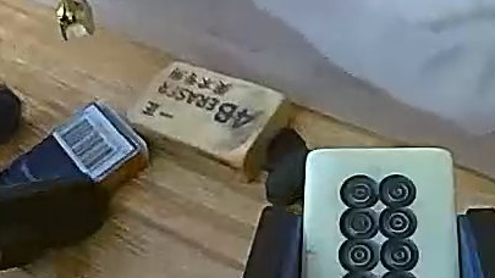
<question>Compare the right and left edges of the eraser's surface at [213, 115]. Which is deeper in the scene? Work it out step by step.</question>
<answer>Normal (right, down, forward): x=-0.26, y=-0.58, z=-0.77
Result: the left edge</answer>
